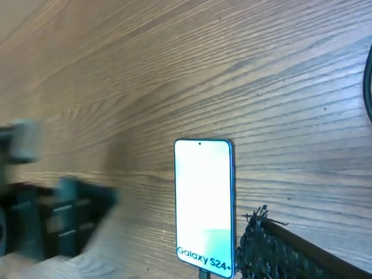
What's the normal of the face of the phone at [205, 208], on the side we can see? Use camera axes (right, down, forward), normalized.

[-0.54, 0.05, -0.84]

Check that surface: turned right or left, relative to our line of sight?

Left.

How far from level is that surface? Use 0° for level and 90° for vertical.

2°.

